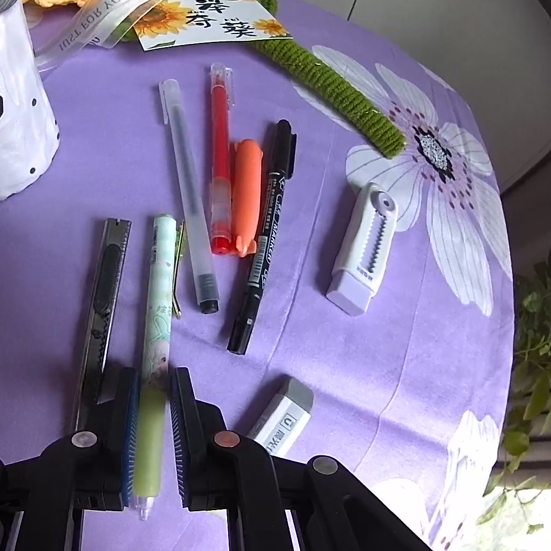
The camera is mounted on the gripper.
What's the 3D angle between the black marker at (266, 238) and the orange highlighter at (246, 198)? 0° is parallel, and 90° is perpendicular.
10°
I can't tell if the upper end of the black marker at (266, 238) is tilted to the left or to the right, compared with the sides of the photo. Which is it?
To the right
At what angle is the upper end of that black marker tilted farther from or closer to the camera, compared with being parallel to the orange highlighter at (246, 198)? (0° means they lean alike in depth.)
4° farther from the camera
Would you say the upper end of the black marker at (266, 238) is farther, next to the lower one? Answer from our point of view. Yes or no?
Yes
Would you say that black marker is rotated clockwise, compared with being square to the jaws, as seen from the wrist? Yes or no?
Yes
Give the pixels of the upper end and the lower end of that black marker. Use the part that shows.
(288, 121) and (235, 353)
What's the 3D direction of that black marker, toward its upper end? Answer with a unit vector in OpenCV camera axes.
(0.21, -0.88, 0.42)
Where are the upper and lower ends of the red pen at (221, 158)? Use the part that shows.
(218, 63) and (219, 254)
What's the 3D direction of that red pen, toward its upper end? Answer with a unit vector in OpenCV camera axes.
(-0.01, -0.93, 0.36)
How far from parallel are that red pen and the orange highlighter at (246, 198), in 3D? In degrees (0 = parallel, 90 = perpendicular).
5°
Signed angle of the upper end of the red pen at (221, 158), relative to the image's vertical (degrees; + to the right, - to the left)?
0
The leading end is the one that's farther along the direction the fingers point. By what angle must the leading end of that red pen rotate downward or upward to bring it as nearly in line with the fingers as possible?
Turn it 59° downward
